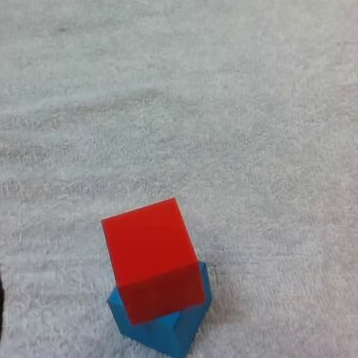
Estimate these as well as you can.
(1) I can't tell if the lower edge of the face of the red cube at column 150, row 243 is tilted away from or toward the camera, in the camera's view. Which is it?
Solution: toward
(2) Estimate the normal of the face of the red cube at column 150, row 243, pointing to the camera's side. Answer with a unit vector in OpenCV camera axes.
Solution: x=-0.09, y=-0.59, z=-0.81
